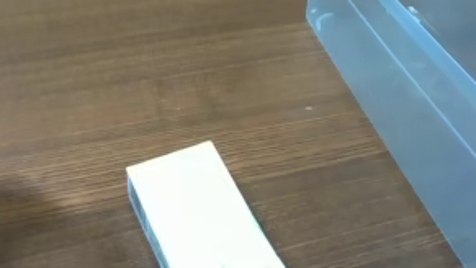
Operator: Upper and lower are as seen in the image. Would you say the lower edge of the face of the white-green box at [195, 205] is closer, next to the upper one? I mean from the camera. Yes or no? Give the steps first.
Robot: Normal (right, down, forward): x=0.08, y=-0.70, z=-0.71
Result: Yes
